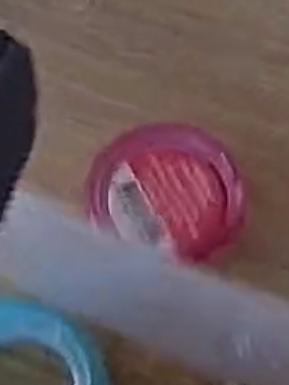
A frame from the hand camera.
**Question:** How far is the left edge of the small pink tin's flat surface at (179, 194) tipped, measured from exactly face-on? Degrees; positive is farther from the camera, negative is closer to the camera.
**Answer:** -5

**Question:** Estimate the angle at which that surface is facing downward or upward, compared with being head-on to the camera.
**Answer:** up by 18 deg

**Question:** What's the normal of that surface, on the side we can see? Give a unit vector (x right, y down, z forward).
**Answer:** x=0.04, y=-0.30, z=-0.95

